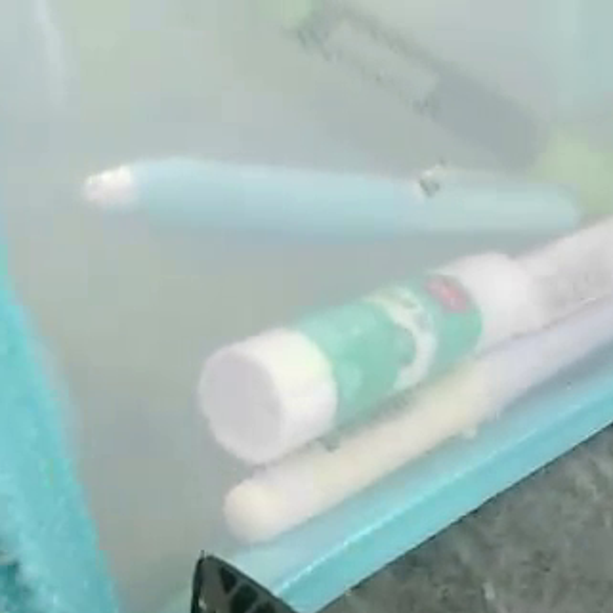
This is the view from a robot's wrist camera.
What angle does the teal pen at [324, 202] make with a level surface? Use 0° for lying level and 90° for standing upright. 21 deg
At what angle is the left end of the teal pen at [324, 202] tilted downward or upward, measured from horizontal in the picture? up by 3 deg
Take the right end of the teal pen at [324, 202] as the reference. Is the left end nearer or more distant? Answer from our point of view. nearer
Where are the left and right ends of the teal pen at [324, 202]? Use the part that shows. [84, 190] and [580, 214]
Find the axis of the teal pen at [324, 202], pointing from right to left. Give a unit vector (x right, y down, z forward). [-0.79, 0.01, -0.61]
